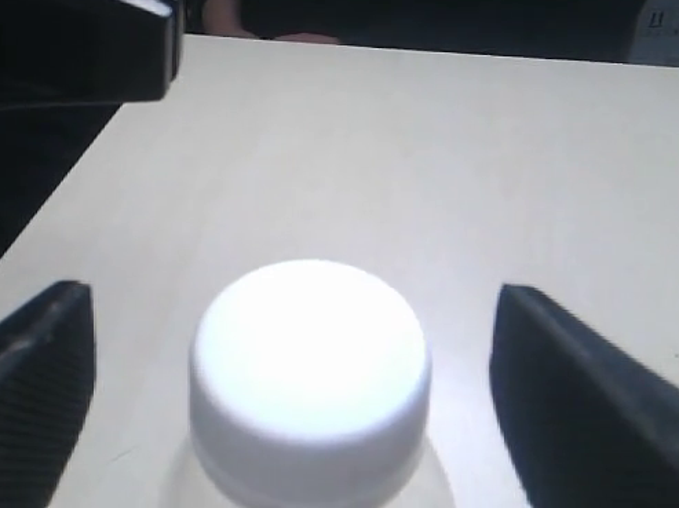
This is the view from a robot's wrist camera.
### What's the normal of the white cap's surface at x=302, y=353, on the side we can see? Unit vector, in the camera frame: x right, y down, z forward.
(0.06, -0.77, -0.63)

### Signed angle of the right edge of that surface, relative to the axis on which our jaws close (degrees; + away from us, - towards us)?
0

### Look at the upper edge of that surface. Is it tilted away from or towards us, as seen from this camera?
away from us

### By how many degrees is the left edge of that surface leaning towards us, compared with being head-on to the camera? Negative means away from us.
2

